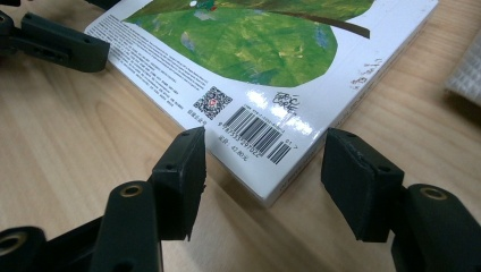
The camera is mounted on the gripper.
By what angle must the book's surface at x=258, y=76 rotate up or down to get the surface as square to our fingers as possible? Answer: Turn it down by 43 degrees
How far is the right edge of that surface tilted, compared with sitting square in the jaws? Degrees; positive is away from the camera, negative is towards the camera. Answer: -12
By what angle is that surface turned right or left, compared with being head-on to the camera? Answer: Left by 10 degrees
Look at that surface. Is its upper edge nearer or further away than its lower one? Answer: Further away
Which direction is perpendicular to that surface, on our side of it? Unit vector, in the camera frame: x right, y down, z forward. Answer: x=-0.20, y=-0.43, z=-0.88
